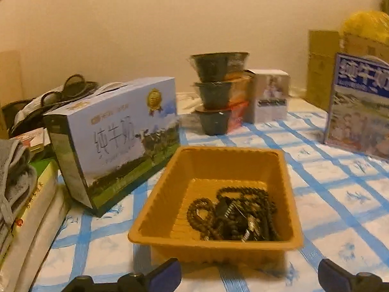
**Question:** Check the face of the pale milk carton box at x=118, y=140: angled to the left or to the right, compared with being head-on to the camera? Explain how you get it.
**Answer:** Normal (right, down, forward): x=0.81, y=0.15, z=-0.56
Result: to the right

